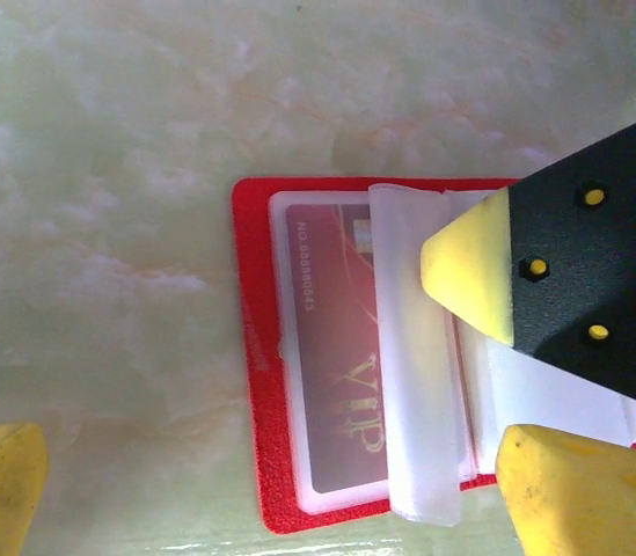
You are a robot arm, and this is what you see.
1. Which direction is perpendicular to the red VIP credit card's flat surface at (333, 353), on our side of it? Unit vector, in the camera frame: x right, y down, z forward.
[0.35, -0.13, -0.93]
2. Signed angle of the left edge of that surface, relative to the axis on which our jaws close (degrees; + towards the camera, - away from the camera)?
15
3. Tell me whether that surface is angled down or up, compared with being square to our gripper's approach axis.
Up.
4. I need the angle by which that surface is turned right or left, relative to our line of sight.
Right by 22 deg.
